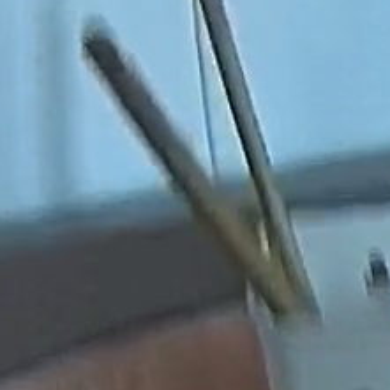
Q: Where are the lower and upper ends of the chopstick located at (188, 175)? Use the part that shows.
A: (299, 320) and (83, 26)
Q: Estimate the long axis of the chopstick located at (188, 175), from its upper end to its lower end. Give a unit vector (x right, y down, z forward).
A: (0.52, 0.66, 0.54)
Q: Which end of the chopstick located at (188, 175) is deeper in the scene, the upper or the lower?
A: Lower.
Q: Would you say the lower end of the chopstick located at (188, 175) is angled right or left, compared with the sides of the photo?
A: Right.
